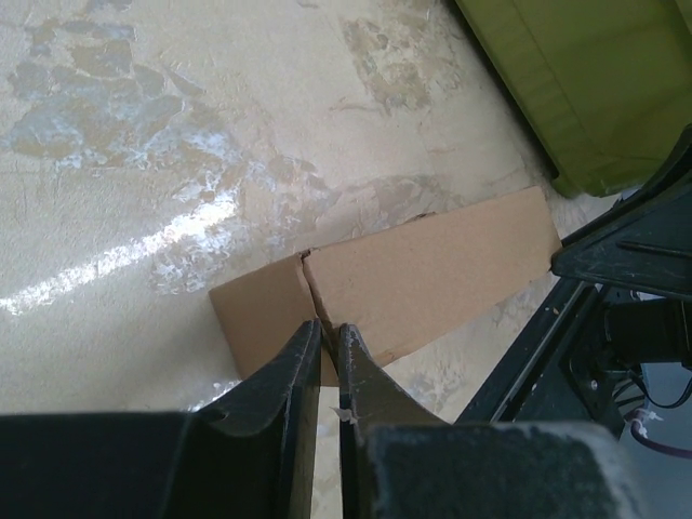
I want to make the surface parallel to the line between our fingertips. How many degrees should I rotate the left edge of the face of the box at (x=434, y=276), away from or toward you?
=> turn it 34° away from me
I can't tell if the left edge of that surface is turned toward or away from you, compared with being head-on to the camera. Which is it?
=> toward
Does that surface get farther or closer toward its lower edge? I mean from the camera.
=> closer
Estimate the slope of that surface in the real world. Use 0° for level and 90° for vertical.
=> 1°
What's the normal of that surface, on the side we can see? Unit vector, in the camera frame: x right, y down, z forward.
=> [0.56, -0.22, -0.80]
